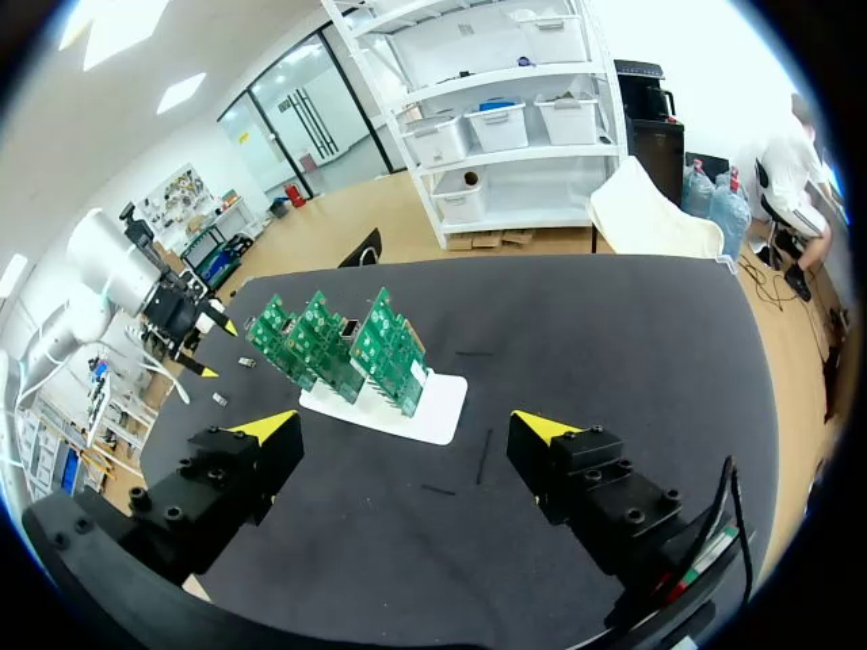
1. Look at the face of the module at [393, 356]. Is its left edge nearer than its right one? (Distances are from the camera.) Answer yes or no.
yes
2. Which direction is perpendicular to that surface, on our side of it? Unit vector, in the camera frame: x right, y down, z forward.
[0.91, 0.04, -0.42]
